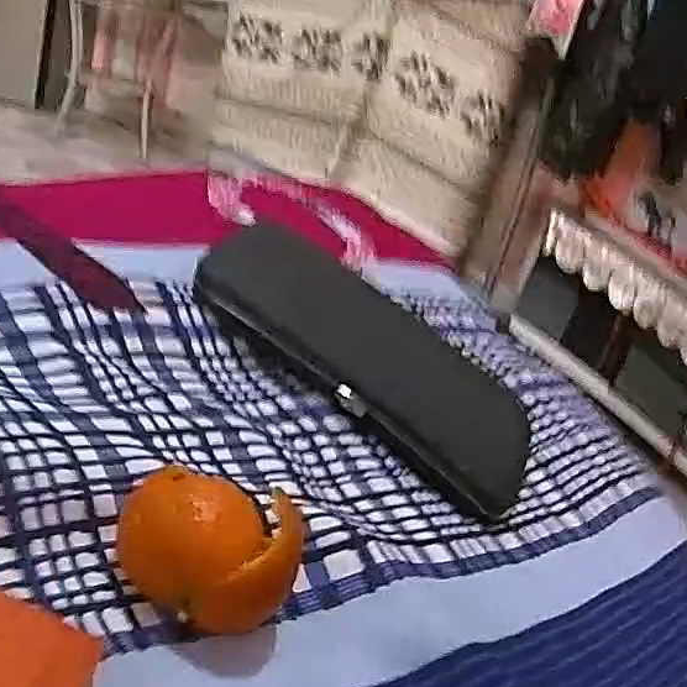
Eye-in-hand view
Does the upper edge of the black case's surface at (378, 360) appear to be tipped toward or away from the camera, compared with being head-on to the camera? away from the camera
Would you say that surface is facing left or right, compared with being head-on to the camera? right
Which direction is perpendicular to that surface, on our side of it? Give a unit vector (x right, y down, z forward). [0.46, -0.71, -0.54]
